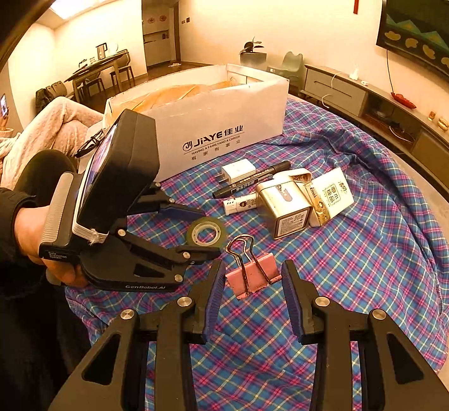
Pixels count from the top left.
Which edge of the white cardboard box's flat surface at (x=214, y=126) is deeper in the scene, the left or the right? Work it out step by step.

Normal (right, down, forward): [0.52, 0.66, -0.55]
Result: The right edge

